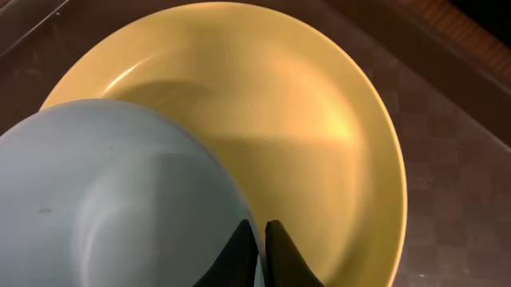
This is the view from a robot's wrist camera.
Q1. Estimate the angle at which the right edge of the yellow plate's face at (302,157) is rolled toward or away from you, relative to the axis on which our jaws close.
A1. toward by 11°

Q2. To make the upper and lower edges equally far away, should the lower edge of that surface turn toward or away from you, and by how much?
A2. turn it away from me by 6°

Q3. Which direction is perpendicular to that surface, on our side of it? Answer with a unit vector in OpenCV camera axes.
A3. x=-0.19, y=-0.16, z=-0.97

